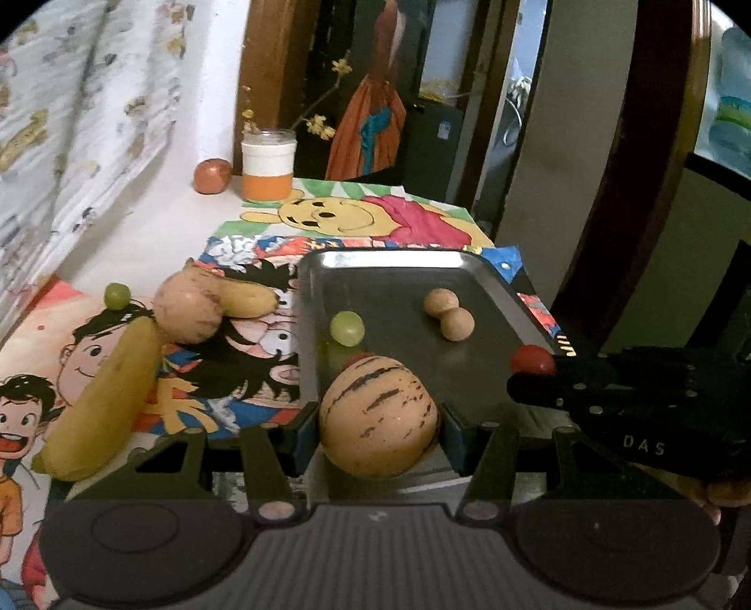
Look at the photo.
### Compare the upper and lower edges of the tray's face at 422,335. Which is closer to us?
the lower edge

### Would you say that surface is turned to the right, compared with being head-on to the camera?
yes

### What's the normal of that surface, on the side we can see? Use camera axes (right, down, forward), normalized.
[0.11, -0.81, -0.58]

